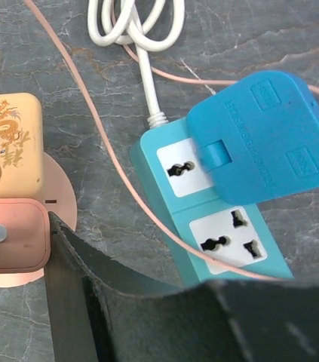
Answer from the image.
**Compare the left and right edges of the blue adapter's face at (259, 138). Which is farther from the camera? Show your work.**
Normal (right, down, forward): [-0.53, 0.14, -0.83]
Result: Left

